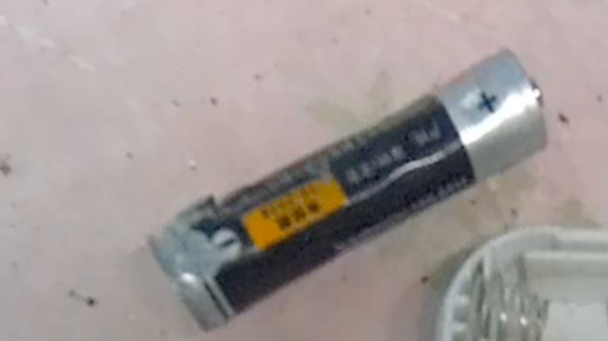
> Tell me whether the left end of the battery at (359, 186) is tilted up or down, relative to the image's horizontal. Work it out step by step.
Ends: left (170, 282); right (542, 94)
Result: down
